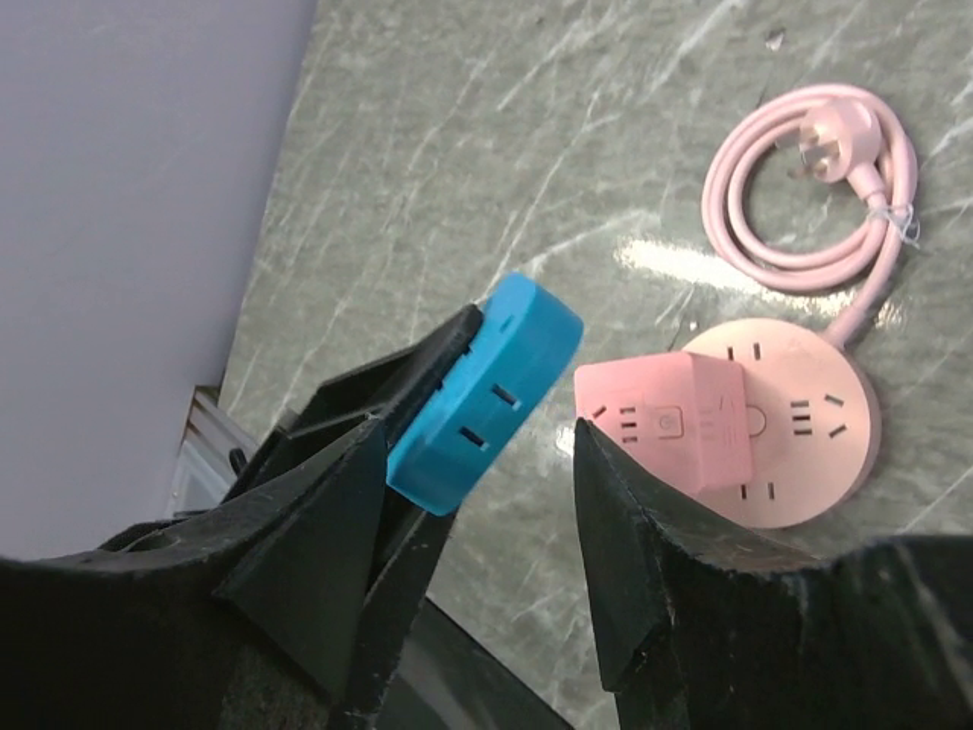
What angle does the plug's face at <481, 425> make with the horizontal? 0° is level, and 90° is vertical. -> 49°
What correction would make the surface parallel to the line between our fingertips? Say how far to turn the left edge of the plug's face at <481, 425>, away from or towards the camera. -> turn it away from the camera by 5°
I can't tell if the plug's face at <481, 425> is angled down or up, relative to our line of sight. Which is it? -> down
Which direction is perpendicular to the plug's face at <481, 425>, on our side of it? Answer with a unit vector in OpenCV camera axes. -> [0.06, 0.30, -0.95]
